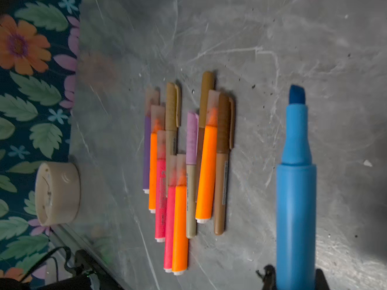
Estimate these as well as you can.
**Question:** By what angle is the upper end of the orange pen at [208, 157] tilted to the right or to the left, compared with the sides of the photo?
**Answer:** to the right by 5°

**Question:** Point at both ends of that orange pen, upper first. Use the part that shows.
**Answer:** [214, 90] and [203, 223]

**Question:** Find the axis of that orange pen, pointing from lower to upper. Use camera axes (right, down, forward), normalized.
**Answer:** [0.10, -0.99, 0.03]

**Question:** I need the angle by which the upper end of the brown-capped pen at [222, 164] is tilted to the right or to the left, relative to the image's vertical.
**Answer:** to the right by 4°

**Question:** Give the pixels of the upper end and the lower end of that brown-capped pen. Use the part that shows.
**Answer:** [227, 94] and [218, 235]

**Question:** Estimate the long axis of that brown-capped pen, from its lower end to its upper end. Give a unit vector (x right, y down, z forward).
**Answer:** [0.08, -1.00, 0.02]

